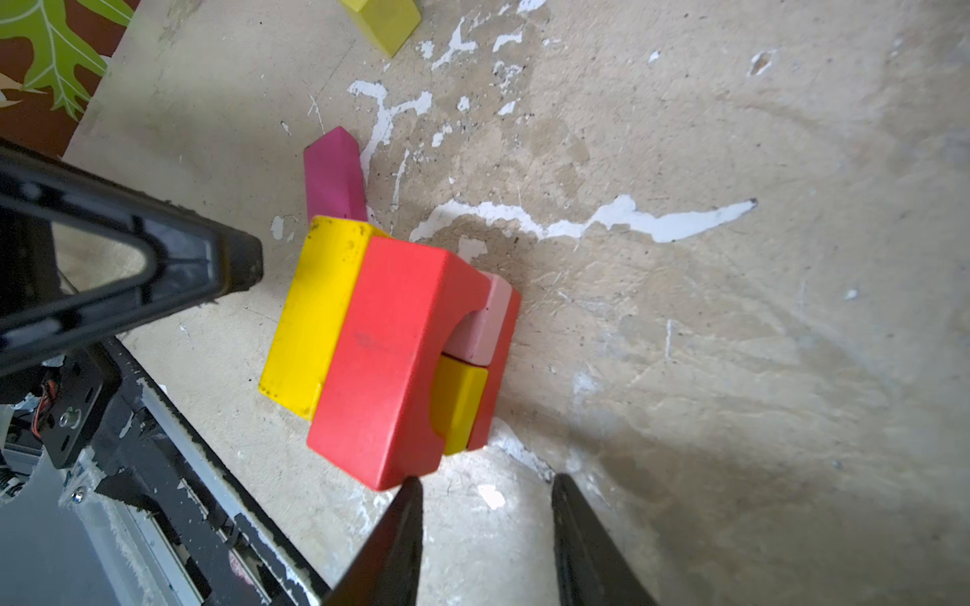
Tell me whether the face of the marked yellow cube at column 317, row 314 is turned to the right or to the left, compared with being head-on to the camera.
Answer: Left
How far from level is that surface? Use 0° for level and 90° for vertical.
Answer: 3 degrees
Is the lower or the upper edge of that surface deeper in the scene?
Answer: Upper
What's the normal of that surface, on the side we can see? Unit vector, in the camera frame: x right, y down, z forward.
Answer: [-0.42, -0.19, -0.89]
